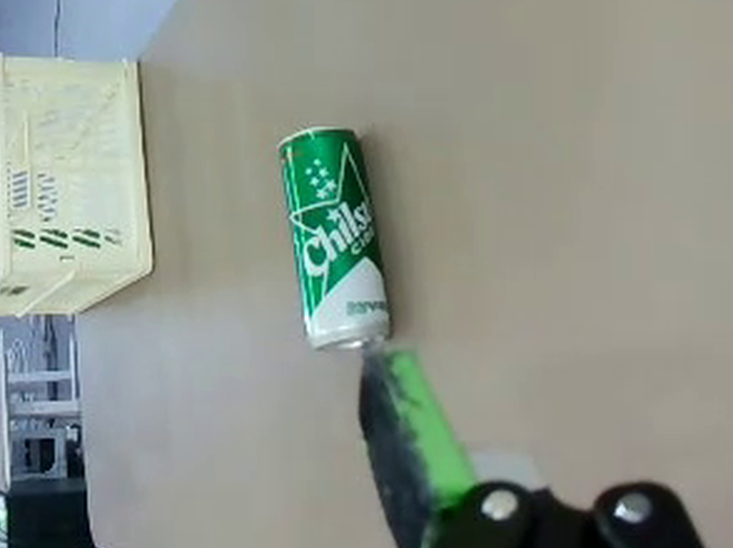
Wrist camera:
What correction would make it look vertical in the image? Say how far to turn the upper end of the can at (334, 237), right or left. turn it right by 12 deg
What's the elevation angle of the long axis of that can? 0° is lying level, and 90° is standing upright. 3 deg
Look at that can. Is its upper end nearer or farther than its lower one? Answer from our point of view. farther
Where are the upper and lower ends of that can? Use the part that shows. (311, 129) and (356, 346)
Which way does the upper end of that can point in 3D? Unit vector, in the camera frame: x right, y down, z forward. x=-0.21, y=-0.97, z=0.15
